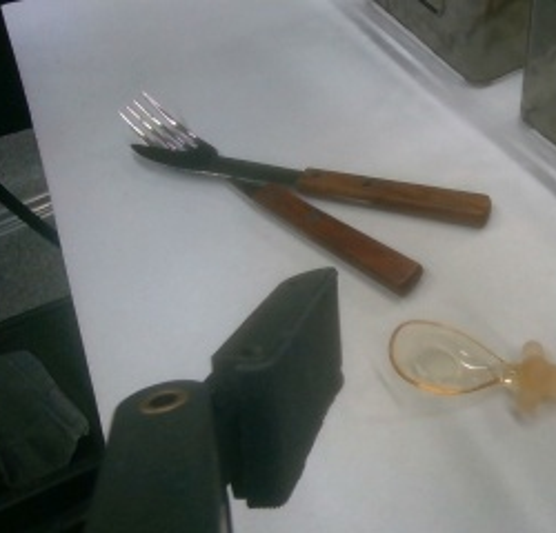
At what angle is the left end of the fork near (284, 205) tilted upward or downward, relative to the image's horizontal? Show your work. Ends: left (121, 111); right (417, 281)
Result: 30 deg up.
